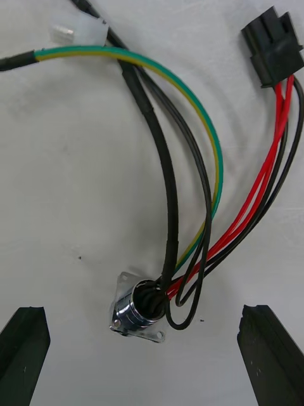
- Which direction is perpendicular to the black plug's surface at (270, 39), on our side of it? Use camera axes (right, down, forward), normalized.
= x=-0.21, y=0.32, z=-0.92
